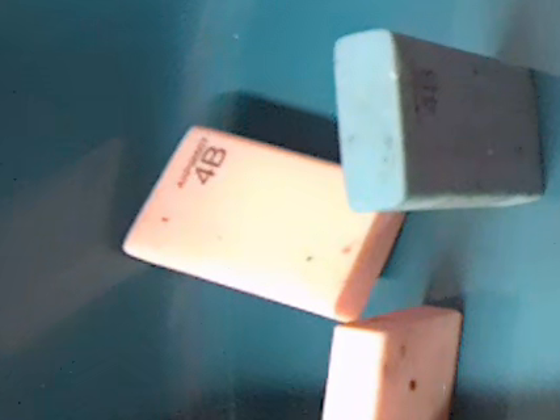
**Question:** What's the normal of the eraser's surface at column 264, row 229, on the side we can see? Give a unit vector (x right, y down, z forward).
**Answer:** (-0.53, -0.27, -0.81)

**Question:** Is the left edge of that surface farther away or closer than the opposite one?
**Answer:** Farther away.

